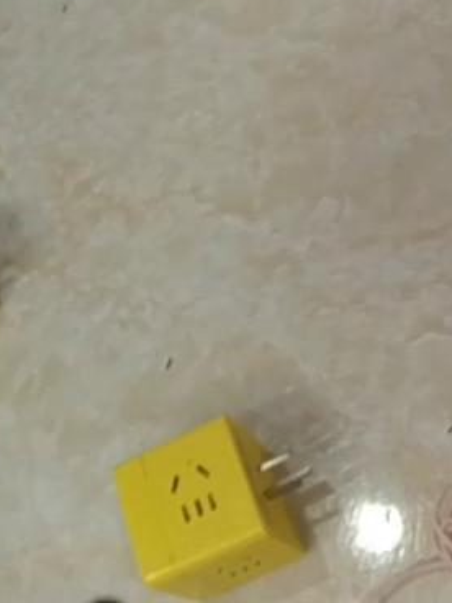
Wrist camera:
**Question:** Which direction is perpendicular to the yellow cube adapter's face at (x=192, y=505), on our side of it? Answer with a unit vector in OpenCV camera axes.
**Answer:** (-0.36, -0.42, -0.83)

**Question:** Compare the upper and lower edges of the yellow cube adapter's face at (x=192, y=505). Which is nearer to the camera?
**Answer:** Lower

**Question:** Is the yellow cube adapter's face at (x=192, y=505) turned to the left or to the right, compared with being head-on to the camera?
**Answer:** Left

